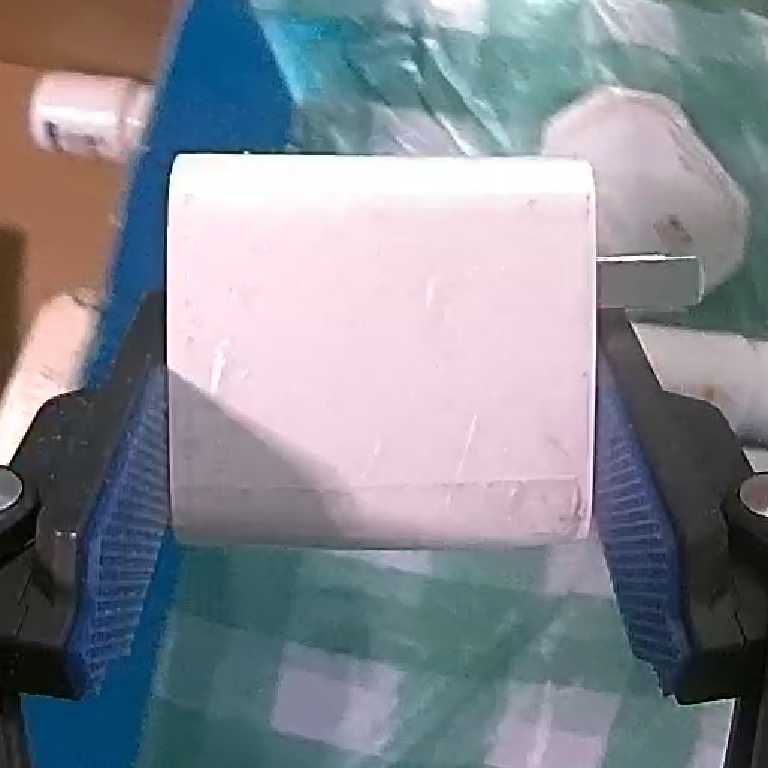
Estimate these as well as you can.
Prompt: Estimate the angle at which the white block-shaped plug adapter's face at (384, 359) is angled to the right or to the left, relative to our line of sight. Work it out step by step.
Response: Normal (right, down, forward): [0.01, 0.11, -0.99]
Result: 0°

